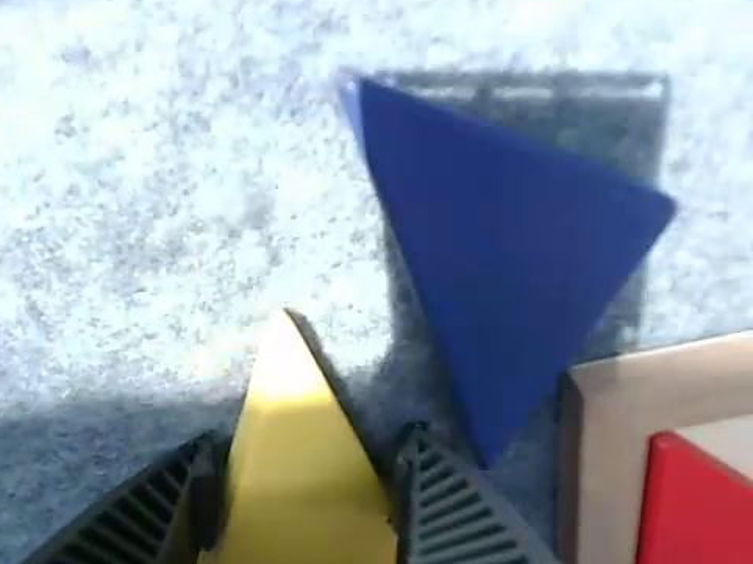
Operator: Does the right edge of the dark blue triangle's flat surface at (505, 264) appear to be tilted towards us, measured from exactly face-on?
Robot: Nope.
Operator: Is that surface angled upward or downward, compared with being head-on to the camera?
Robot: Down.
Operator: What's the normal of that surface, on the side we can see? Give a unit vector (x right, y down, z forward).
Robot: (0.15, 0.38, -0.91)
